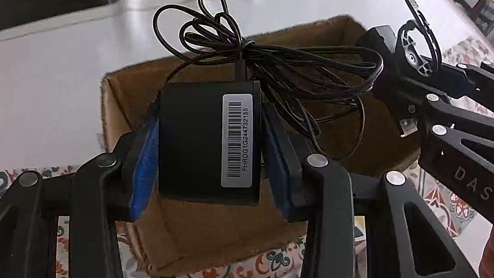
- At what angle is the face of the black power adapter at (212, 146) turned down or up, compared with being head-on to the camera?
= Down by 3 degrees.
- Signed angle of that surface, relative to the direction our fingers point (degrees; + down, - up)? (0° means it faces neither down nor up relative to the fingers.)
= -35
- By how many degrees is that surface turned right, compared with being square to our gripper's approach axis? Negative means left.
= -11
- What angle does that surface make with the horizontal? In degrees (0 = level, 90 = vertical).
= 25 degrees.
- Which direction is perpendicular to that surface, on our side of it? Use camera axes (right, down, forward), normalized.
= x=-0.02, y=0.02, z=-1.00
